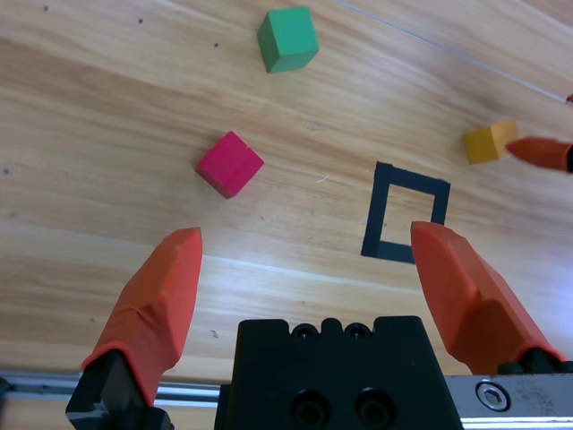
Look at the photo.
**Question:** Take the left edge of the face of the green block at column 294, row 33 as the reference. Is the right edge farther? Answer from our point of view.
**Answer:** Yes.

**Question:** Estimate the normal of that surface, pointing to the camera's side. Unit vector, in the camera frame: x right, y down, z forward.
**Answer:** x=0.29, y=-0.02, z=-0.96

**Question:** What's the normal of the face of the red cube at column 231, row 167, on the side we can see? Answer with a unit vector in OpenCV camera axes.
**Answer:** x=0.22, y=0.02, z=-0.97

